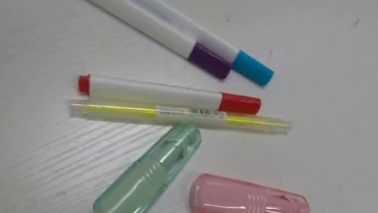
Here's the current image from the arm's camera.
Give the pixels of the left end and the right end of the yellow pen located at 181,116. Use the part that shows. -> 70,107 and 291,125
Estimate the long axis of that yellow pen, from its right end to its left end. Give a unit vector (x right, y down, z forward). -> [-0.97, -0.08, -0.21]
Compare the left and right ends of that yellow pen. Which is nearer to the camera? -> The left end.
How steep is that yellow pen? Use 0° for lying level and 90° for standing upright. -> 2°.
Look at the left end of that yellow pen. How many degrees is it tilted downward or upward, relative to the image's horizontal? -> 5° upward.
